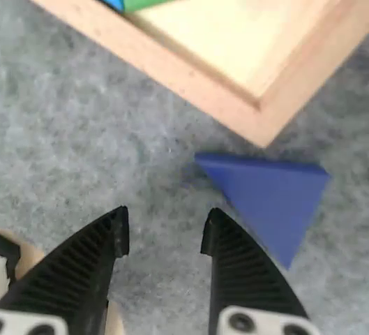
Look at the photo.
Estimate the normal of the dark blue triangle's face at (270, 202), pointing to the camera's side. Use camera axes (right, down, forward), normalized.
x=0.07, y=0.52, z=-0.85

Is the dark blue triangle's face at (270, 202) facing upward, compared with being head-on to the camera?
no

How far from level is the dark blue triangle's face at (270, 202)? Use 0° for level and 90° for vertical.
3°

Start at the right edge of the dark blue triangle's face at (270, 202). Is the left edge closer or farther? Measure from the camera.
closer

